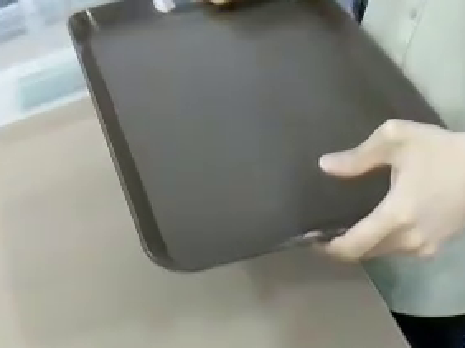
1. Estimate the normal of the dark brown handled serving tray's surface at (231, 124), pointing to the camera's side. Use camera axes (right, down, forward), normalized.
[-0.02, -0.68, -0.73]
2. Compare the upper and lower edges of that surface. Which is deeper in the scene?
the upper edge
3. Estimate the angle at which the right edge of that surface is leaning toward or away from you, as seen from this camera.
2 deg toward me
